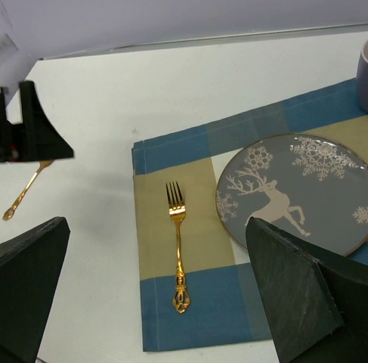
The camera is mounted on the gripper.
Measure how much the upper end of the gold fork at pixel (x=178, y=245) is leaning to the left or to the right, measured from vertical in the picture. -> 2 degrees to the left
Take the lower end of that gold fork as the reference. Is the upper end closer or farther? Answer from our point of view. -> farther
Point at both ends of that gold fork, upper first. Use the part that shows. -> (x=176, y=182) and (x=181, y=313)
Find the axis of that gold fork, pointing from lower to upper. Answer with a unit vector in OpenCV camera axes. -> (-0.05, -0.86, 0.51)
